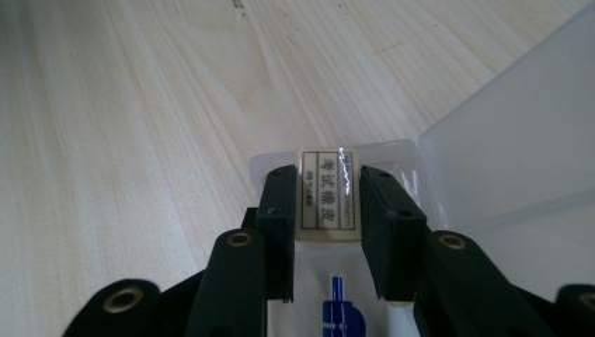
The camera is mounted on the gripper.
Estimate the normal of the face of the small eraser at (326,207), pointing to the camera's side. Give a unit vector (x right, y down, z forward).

(-0.11, -0.16, -0.98)

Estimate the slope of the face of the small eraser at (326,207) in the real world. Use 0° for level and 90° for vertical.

13 degrees

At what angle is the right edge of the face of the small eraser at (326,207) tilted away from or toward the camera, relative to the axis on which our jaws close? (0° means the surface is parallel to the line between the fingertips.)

7 degrees toward

